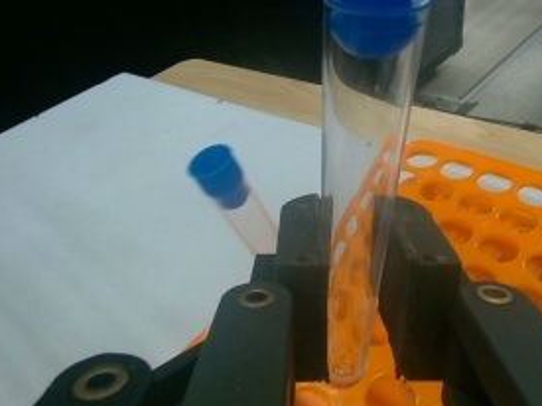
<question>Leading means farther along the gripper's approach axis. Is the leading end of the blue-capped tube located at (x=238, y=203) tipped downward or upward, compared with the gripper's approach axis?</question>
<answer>Down</answer>
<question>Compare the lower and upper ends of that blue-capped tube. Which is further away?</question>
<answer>Lower</answer>
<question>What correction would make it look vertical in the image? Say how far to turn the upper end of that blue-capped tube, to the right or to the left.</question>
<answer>Turn it 35° right</answer>
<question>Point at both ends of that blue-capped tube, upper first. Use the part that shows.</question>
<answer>(x=201, y=151) and (x=273, y=252)</answer>
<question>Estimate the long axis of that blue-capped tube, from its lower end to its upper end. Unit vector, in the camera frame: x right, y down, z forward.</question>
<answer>x=-0.37, y=-0.61, z=-0.70</answer>
